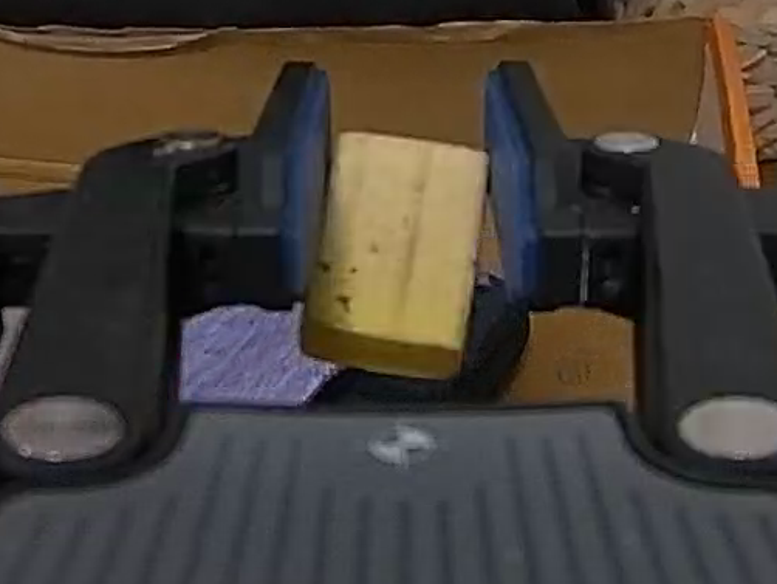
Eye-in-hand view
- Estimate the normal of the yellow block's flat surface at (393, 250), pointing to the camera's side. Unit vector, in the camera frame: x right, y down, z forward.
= x=0.09, y=0.06, z=-0.99
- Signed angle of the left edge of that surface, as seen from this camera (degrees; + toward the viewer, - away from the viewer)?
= 6
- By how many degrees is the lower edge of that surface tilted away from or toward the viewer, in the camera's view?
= away from the viewer by 1 degree
